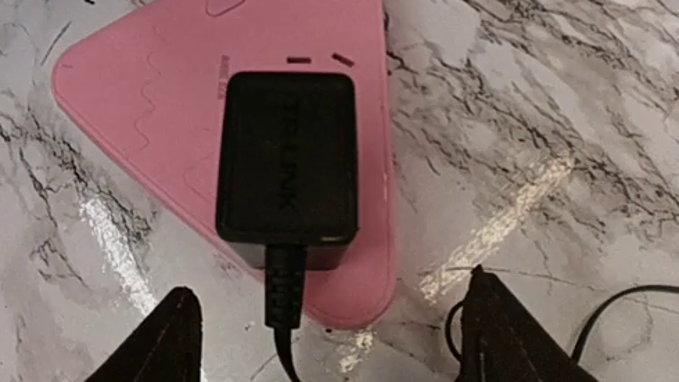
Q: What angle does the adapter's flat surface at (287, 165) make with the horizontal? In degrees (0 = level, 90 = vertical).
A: 9 deg
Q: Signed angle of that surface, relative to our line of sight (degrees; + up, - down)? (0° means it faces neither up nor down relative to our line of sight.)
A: 19
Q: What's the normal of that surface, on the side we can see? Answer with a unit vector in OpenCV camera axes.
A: (0.03, -0.27, -0.96)
